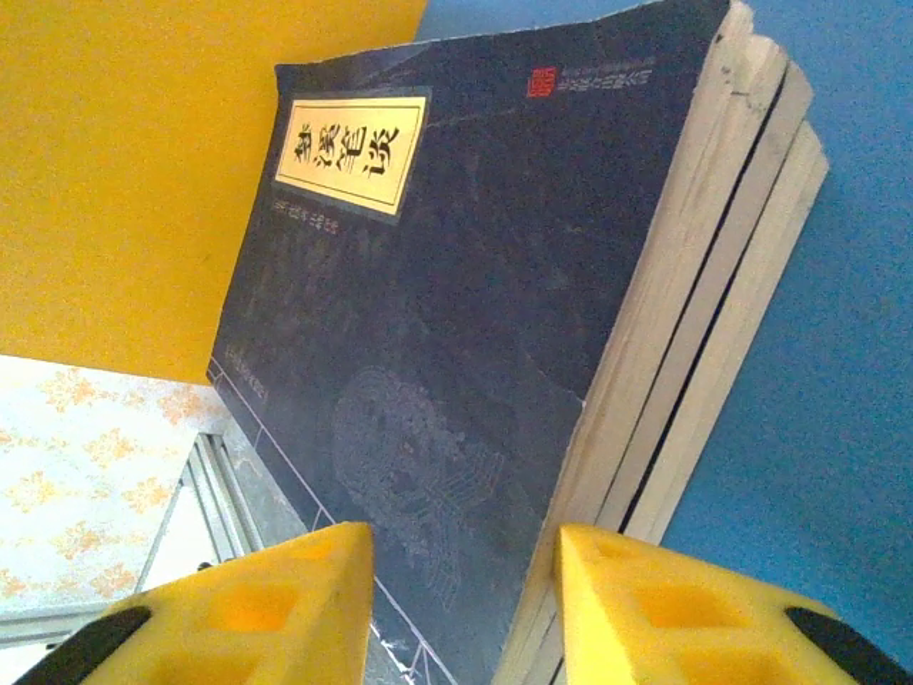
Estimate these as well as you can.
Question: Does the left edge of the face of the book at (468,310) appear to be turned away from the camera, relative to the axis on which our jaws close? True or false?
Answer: true

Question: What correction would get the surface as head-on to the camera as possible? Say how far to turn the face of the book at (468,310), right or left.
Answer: turn it 50° right

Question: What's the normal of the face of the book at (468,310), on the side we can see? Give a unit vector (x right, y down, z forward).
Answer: (-0.77, -0.13, -0.63)

